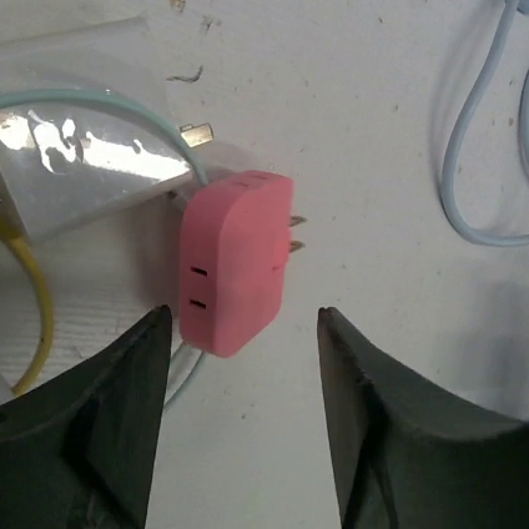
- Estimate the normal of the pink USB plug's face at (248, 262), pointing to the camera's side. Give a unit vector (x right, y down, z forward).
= x=0.82, y=0.27, z=-0.50
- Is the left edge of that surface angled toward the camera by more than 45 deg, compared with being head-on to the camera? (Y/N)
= Y
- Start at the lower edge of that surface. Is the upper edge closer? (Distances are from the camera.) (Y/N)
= Y
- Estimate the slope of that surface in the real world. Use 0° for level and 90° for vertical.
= 21 deg
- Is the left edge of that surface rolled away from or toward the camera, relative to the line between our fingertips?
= toward
